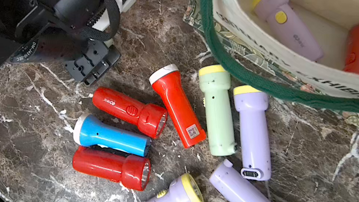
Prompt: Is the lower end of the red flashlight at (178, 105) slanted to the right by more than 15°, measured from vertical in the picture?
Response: yes

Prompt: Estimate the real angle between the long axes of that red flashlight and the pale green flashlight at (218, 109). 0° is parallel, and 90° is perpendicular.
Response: 20°

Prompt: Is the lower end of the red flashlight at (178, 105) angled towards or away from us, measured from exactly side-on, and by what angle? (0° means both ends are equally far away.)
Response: 2° towards us

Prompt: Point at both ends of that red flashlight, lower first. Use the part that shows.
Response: (196, 143) and (160, 68)

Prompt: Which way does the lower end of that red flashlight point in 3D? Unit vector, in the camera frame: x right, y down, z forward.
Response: x=0.45, y=0.89, z=-0.04

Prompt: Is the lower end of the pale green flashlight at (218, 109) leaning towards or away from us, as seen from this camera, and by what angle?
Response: 1° towards us

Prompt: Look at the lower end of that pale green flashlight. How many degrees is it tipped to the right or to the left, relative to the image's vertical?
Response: 7° to the right

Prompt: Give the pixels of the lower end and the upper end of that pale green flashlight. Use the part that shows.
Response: (224, 156) and (213, 65)

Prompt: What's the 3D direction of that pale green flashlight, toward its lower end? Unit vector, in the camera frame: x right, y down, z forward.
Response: x=0.11, y=0.99, z=-0.06

